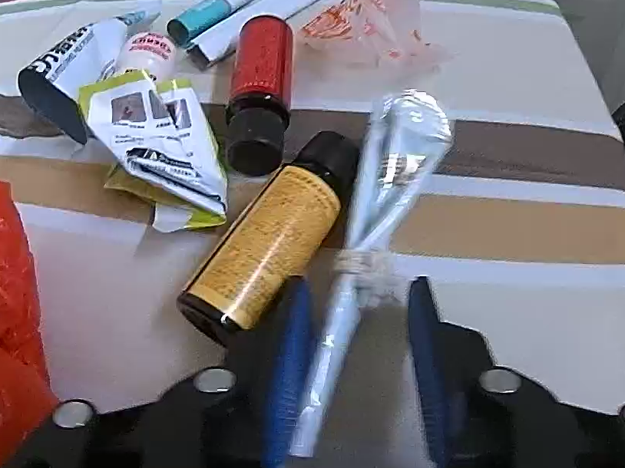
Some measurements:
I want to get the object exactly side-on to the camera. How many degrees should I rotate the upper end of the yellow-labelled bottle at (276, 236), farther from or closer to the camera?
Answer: turn it 27° closer to the camera
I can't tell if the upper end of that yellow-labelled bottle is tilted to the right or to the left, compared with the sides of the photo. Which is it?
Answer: to the right
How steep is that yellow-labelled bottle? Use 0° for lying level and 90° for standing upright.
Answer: 3°
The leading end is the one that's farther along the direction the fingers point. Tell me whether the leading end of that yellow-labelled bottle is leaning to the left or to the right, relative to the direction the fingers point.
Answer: to the right
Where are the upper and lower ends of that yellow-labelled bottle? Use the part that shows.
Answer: (352, 142) and (201, 331)
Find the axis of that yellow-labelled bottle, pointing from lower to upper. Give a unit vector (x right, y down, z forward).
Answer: [0.53, -0.71, 0.47]
